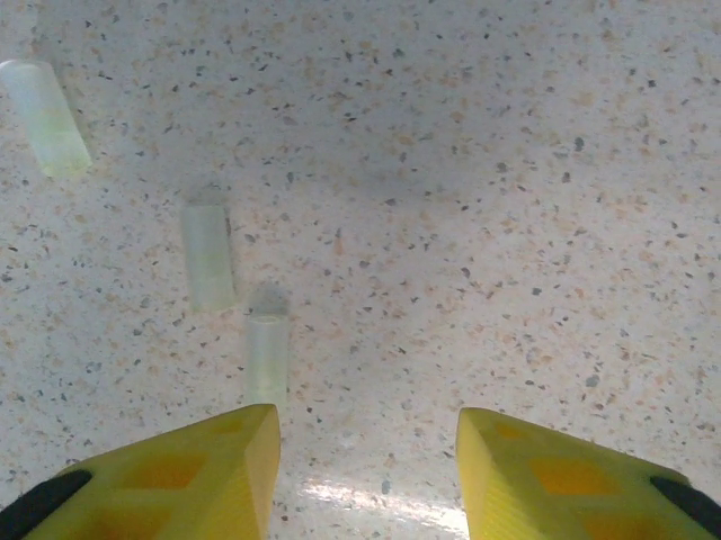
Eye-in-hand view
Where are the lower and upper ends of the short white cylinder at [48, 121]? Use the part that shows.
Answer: [68, 177] and [24, 59]
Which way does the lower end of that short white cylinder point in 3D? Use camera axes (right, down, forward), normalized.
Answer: (0.37, 0.93, -0.04)
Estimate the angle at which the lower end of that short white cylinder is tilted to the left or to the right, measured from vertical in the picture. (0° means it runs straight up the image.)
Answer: right by 21°
